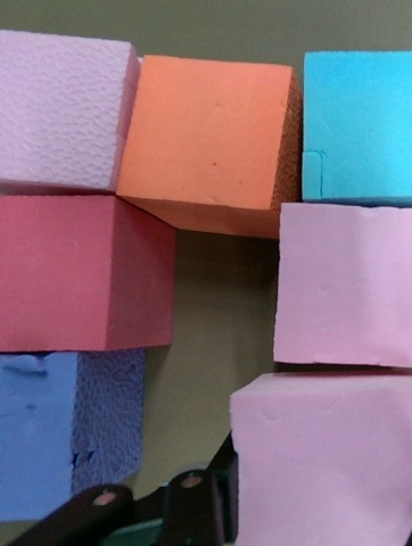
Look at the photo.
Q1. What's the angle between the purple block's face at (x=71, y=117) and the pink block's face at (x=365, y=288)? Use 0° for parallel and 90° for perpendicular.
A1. 3 deg

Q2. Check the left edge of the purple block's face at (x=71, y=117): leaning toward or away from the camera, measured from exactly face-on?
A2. away

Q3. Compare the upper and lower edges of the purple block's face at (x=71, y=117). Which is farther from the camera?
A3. upper

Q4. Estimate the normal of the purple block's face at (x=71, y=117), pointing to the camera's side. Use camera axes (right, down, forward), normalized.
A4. x=-0.29, y=-0.11, z=-0.95

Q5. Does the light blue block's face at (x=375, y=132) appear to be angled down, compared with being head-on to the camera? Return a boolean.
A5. false

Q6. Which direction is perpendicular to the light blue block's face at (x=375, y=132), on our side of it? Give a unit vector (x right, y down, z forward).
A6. x=-0.35, y=-0.13, z=-0.93

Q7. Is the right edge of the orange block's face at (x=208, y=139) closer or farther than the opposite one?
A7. closer

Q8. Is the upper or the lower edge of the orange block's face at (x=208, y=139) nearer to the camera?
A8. lower

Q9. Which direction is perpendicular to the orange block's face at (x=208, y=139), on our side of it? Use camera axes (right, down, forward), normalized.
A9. x=-0.34, y=-0.12, z=-0.93

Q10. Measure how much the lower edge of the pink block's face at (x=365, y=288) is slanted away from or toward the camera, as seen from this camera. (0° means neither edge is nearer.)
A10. toward by 5 deg

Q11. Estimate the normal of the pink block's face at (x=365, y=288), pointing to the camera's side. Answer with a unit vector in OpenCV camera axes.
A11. x=-0.34, y=-0.12, z=-0.93

